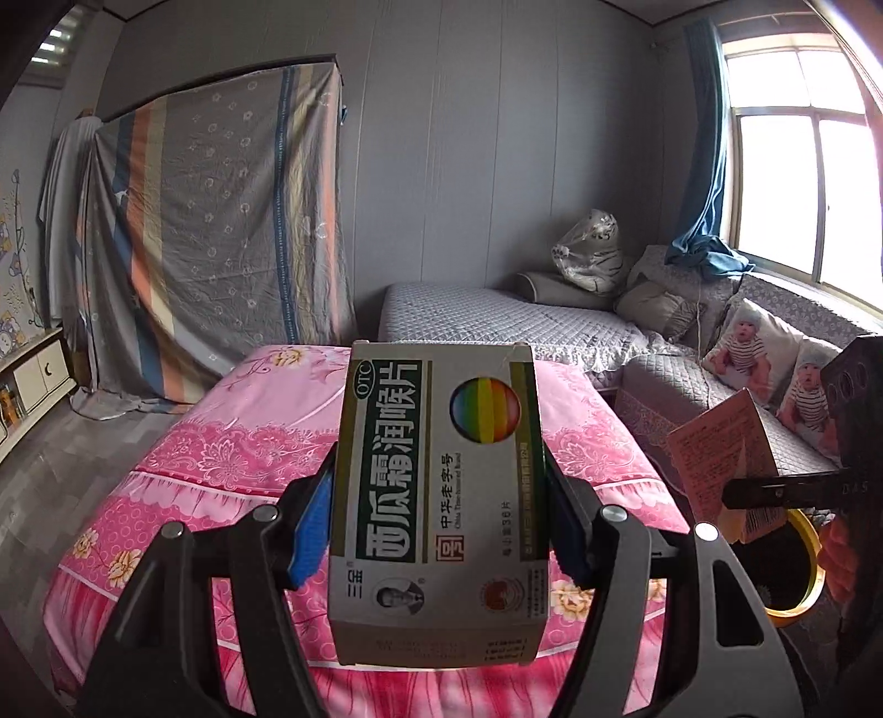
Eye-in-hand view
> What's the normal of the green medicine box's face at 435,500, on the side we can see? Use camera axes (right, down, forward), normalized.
[-0.01, -0.51, -0.86]
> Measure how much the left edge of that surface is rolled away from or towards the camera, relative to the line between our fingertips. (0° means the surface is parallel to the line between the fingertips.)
1 deg away from the camera
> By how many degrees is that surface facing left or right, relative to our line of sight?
1 deg left
